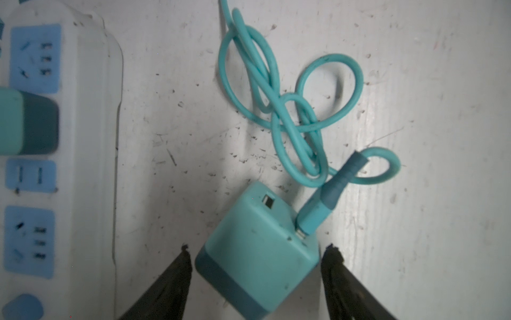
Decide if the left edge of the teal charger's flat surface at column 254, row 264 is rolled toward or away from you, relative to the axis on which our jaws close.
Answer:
Away.
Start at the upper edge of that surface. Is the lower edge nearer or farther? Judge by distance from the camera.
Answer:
Farther.
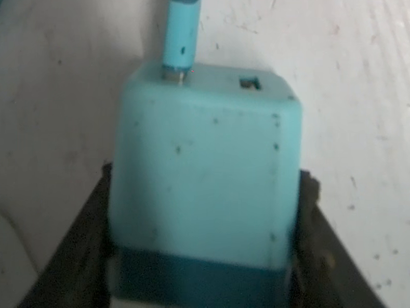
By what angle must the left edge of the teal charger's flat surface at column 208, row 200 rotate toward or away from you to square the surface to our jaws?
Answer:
Turn it 3° toward me.
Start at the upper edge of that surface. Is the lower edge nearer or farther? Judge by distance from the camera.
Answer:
Farther.
